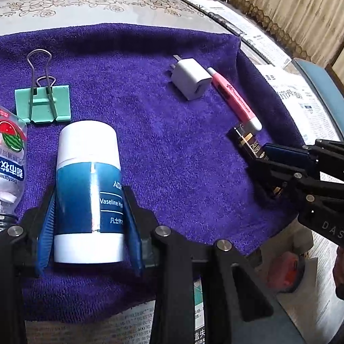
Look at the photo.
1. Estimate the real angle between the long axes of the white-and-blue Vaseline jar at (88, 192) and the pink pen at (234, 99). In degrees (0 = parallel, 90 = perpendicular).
19 degrees
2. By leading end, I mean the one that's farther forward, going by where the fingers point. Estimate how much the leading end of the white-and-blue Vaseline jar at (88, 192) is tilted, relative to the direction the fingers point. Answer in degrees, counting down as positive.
-44
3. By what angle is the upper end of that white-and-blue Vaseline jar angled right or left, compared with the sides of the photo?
1 degree left
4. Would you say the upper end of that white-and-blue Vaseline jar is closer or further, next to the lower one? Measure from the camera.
further
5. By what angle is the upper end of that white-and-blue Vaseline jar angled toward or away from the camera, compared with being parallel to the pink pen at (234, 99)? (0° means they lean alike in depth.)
1 degree away
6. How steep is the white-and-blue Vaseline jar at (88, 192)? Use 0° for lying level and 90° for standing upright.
2 degrees
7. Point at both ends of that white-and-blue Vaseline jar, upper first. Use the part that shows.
(86, 120) and (90, 264)
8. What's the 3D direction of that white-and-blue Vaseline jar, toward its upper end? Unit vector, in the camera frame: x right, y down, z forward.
[-0.19, -0.93, 0.32]
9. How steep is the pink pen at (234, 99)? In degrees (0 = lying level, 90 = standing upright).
1 degree
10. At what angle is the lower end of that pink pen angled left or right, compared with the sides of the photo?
38 degrees right
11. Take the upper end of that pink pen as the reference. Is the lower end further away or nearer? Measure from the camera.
nearer
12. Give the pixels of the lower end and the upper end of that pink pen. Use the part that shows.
(258, 132) and (207, 68)
